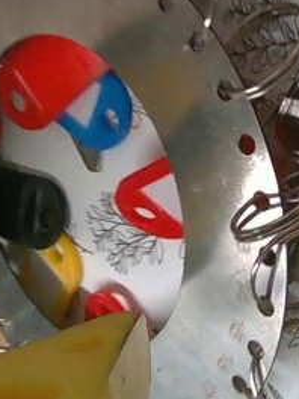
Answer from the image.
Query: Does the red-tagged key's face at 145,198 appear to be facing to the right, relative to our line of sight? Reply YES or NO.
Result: NO
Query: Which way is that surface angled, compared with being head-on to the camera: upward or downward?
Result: Down
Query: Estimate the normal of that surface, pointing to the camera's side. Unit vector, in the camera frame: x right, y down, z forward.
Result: [-0.43, 0.64, -0.63]
